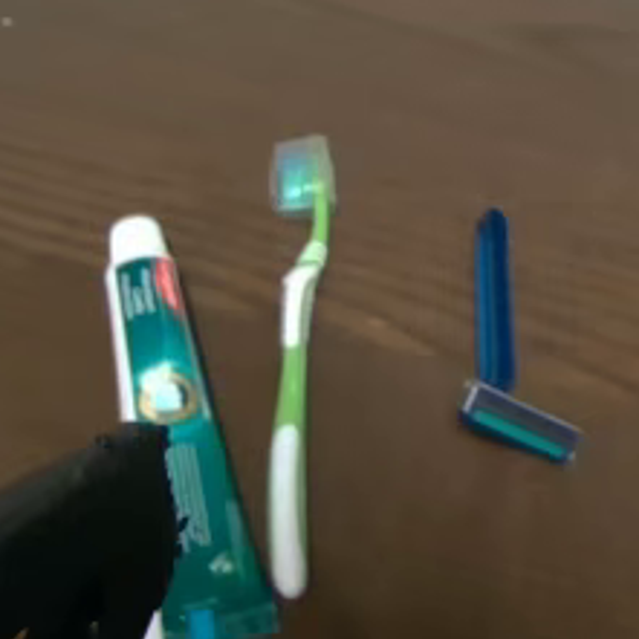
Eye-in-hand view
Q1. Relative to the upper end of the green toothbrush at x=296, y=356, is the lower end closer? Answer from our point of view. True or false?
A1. True

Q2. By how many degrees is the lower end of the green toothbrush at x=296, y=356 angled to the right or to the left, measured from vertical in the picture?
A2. 4° left

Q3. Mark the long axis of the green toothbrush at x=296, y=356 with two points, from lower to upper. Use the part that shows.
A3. x=278, y=598 and x=314, y=136

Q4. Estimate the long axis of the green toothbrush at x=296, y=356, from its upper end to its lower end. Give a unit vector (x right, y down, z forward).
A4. x=-0.02, y=0.72, z=-0.70

